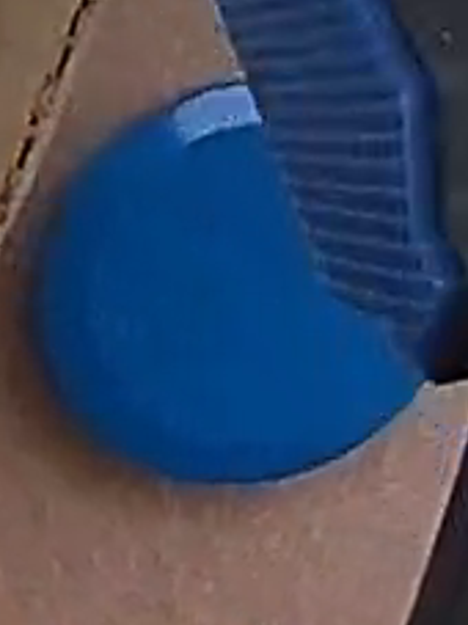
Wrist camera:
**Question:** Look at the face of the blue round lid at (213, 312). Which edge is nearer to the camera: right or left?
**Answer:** Left

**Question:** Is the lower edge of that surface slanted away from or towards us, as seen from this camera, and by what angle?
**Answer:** Away by 6°

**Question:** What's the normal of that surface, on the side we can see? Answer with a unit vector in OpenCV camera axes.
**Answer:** [0.18, 0.11, -0.98]

